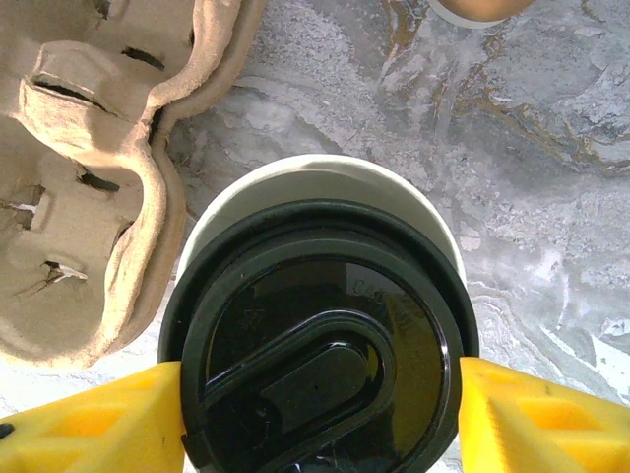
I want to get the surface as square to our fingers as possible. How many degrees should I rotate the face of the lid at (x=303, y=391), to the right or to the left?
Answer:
turn it left by 3 degrees
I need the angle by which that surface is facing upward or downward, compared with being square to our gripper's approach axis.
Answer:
up by 24 degrees
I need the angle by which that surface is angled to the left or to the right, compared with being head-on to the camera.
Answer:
right by 1 degree
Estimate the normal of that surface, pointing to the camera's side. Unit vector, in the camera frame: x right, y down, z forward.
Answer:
x=0.05, y=0.03, z=-1.00
